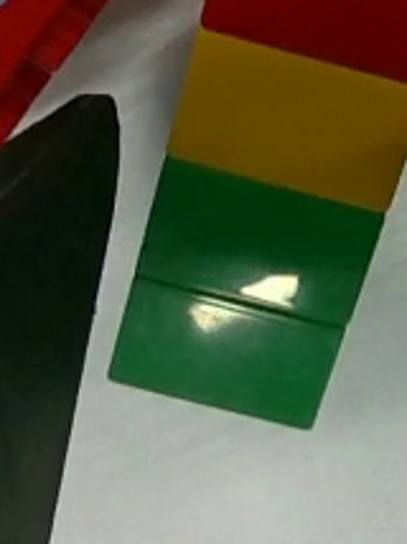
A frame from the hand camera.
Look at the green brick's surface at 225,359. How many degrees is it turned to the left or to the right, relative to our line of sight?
4° left
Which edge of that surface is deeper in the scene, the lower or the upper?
lower
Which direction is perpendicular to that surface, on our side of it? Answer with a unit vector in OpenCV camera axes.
x=-0.07, y=0.55, z=-0.83
